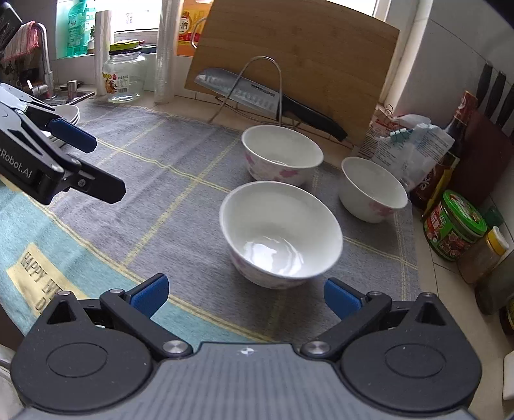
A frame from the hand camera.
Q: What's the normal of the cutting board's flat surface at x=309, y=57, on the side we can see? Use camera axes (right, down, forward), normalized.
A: (-0.25, 0.34, -0.91)
